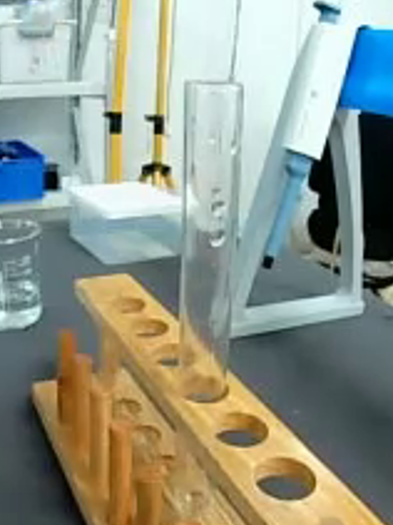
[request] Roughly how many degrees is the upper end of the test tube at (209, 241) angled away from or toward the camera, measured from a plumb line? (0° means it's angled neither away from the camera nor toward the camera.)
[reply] Toward the camera by 5°
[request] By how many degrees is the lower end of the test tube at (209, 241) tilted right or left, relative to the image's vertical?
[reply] Left by 2°
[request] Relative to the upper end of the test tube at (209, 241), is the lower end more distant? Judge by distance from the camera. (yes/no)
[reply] Yes
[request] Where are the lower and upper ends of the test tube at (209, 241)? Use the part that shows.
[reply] (201, 401) and (213, 82)
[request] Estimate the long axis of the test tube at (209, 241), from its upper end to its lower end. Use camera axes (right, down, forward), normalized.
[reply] x=-0.03, y=0.91, z=0.41
